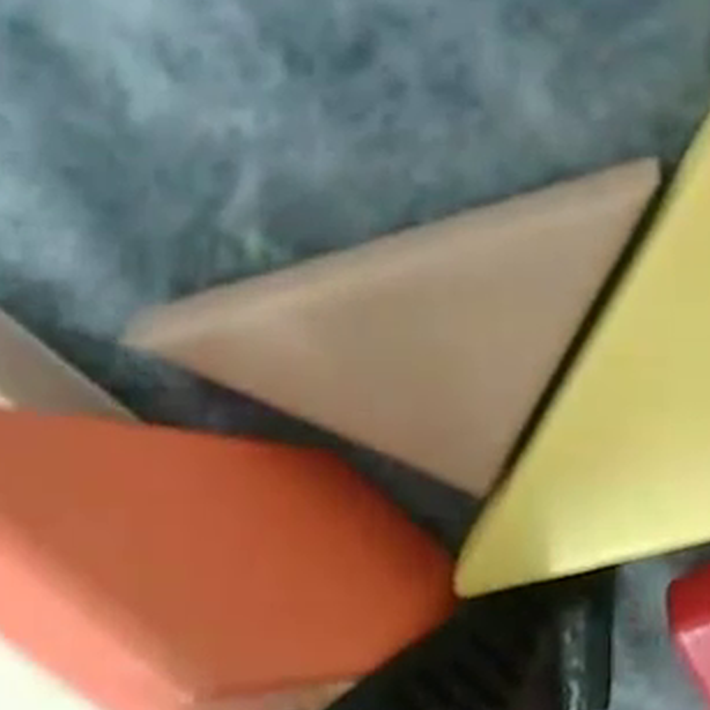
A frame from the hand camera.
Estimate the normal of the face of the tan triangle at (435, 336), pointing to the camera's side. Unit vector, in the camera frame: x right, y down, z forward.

(-0.19, 0.46, -0.87)

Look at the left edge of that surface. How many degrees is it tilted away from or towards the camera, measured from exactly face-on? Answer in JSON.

{"direction": "away", "degrees": 8}

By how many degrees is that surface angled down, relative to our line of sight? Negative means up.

27

